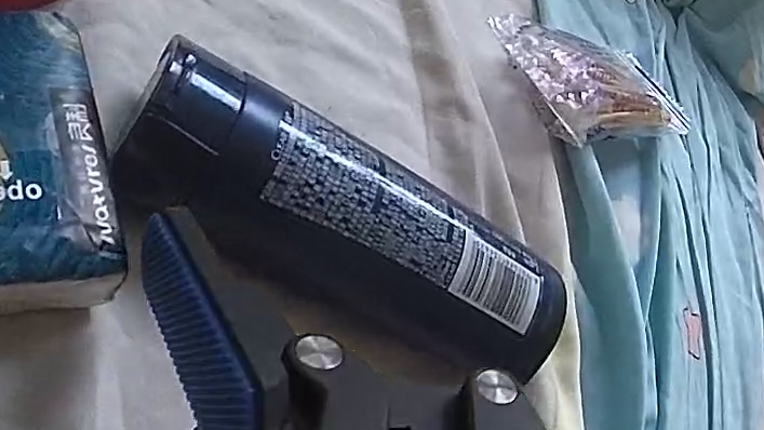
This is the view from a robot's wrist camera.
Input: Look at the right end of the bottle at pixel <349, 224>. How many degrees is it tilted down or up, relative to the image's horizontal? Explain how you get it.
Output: Ends: right <549, 352>; left <138, 98>
Result: Down by 32 deg.
